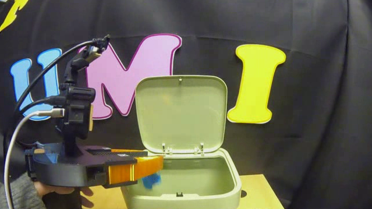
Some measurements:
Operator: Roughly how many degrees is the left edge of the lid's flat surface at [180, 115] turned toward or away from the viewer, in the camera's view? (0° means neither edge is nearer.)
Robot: 5° away.
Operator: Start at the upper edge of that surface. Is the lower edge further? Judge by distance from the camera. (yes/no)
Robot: Yes.
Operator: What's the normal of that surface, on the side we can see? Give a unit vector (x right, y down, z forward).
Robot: x=-0.05, y=0.29, z=-0.96
